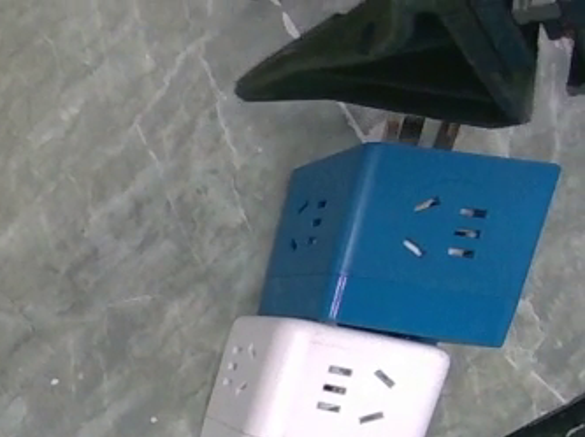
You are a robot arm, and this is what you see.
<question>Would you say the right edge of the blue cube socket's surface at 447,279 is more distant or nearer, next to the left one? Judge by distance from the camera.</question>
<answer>more distant</answer>
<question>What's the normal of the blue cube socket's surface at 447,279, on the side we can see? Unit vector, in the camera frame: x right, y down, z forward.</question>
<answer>[0.38, -0.08, -0.92]</answer>
